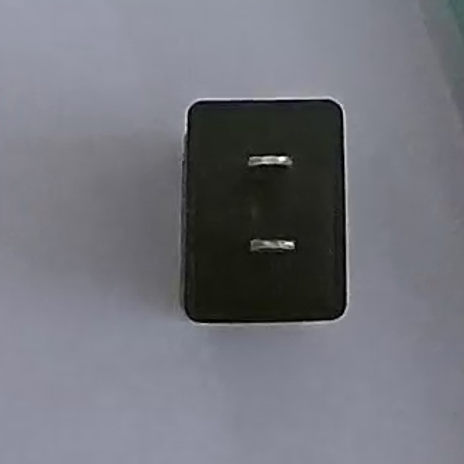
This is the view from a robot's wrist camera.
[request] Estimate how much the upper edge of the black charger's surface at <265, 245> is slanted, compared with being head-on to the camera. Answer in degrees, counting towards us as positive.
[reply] 5
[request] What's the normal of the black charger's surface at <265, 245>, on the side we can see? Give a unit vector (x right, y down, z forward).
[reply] (-0.02, 0.07, -1.00)
